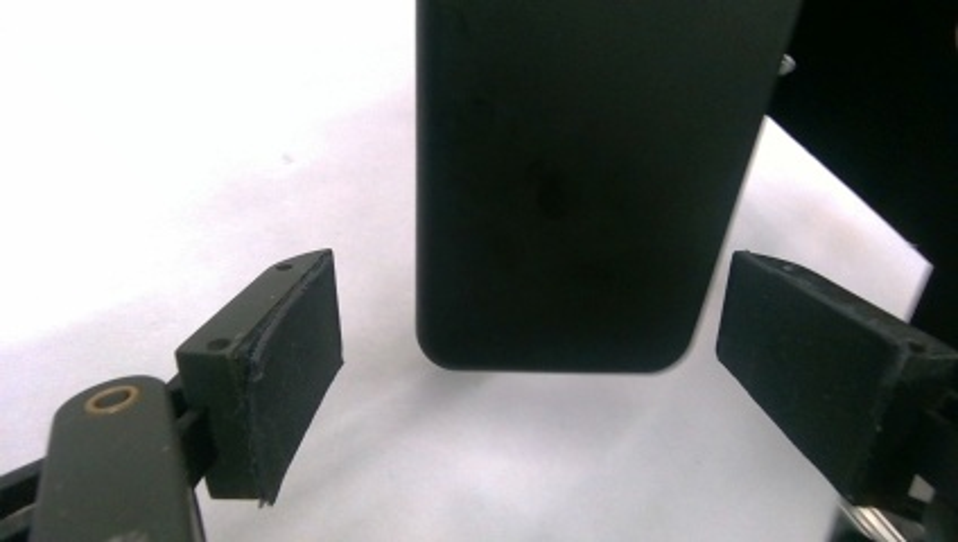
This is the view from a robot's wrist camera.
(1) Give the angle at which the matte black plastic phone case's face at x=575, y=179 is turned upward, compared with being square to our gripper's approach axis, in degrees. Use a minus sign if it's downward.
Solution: -7
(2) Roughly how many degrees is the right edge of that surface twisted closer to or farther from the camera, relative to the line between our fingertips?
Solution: Farther from the camera by 3 degrees.
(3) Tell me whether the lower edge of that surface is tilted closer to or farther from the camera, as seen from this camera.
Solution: Farther from the camera.
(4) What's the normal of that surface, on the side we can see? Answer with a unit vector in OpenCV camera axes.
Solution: (0.06, 0.42, -0.91)
